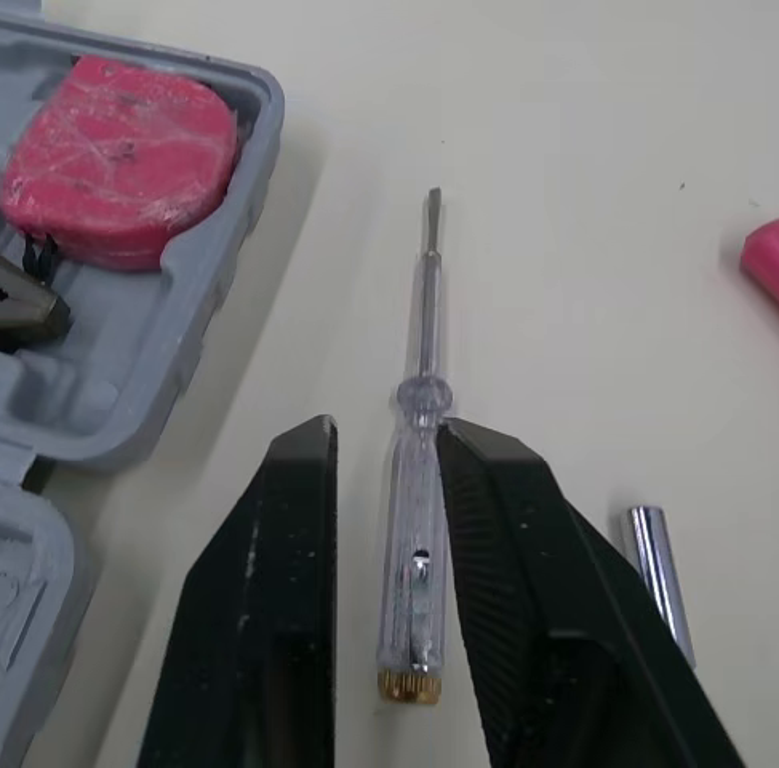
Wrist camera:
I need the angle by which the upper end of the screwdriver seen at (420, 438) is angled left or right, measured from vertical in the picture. 4° right
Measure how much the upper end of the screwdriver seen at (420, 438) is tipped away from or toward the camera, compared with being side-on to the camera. 23° away from the camera
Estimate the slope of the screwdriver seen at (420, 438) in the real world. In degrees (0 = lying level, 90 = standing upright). 0°
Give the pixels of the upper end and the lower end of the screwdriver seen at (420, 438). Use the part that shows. (435, 189) and (403, 701)
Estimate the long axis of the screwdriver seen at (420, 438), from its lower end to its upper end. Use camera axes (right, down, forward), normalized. [0.08, -0.91, 0.41]
